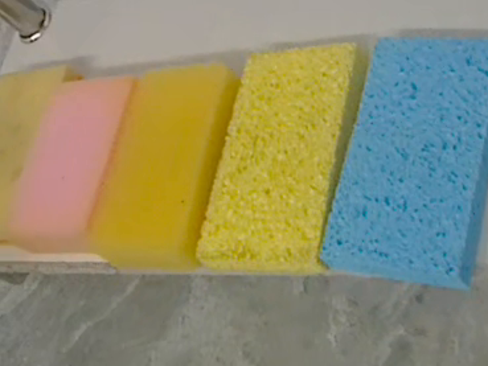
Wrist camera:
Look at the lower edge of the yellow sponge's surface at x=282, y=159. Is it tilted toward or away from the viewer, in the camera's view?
Toward.
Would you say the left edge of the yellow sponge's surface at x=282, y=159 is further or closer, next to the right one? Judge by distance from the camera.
Further.
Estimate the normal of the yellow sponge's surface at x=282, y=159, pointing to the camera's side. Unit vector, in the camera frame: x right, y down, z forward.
[-0.51, -0.41, -0.75]
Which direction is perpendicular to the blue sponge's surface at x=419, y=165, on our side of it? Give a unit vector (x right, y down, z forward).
[-0.53, -0.41, -0.74]
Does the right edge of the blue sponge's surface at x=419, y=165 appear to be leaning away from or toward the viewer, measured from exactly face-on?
Toward.
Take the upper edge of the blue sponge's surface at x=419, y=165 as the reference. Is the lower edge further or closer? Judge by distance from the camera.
Closer.
